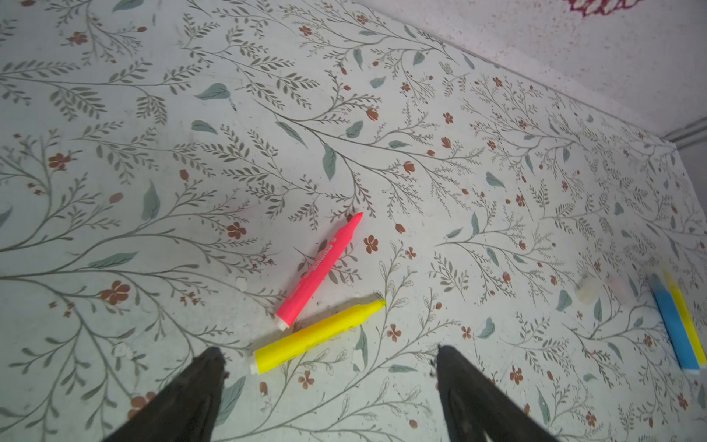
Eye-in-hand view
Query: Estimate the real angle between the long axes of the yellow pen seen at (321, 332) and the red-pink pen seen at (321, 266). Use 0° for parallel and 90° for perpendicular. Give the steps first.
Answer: Ends: right (385, 301); left (250, 366)
Axis, left to right (right, down, forward): x=0.85, y=-0.25, z=0.46
Other ends: upper (361, 212); lower (278, 326)
Other axis, lower to upper: x=0.54, y=-0.70, z=0.46
Result: 32 deg
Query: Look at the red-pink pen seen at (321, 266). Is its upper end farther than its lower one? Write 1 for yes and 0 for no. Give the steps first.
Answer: Ends: upper (361, 212); lower (278, 326)
Axis, lower to upper (right, down, forward): x=0.54, y=-0.70, z=0.46
Result: 1
